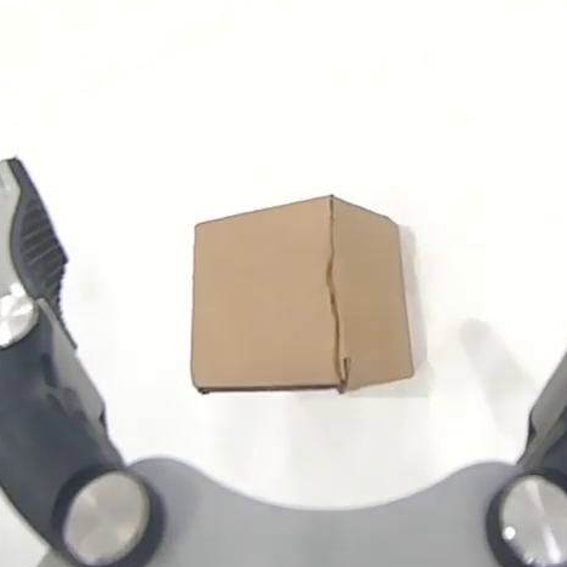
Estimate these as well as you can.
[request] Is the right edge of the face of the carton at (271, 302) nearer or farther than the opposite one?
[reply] nearer
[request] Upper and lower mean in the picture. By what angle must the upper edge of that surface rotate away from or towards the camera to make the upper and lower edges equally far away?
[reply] turn it 5 degrees towards the camera
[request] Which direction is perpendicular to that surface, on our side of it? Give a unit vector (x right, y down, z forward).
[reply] x=-0.53, y=-0.10, z=-0.84
